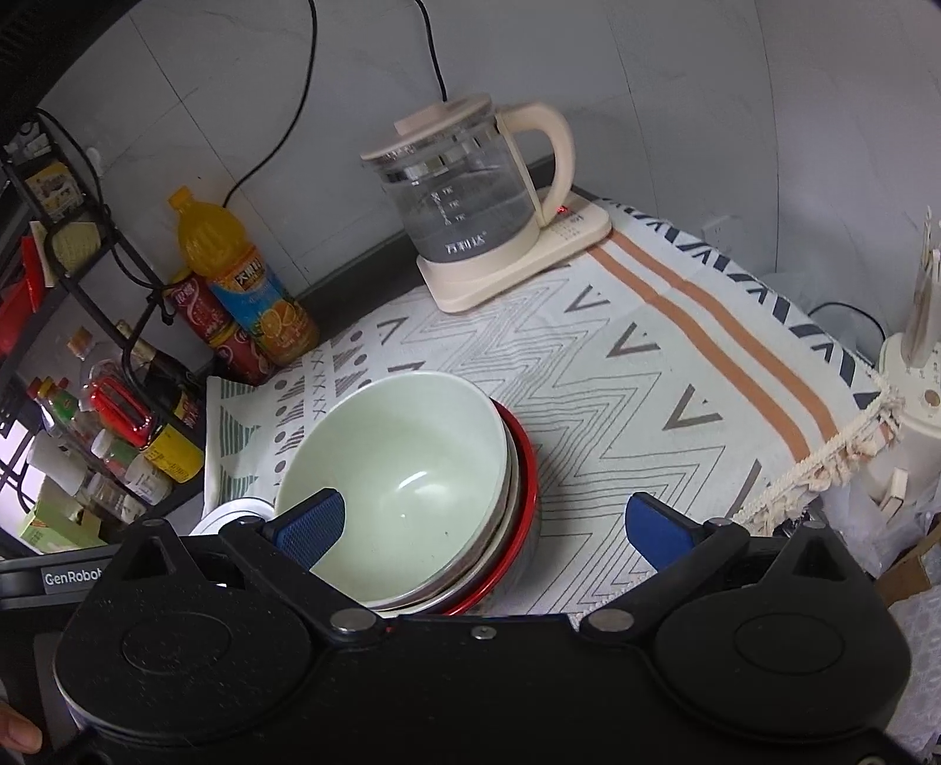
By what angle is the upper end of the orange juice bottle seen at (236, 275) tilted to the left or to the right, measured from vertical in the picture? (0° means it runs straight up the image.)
38° left
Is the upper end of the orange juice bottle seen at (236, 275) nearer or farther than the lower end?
nearer
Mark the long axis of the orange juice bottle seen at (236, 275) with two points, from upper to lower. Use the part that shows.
(175, 192) and (303, 356)
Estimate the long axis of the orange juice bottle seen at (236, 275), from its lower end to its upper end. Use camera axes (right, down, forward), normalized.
x=-0.43, y=-0.67, z=-0.61
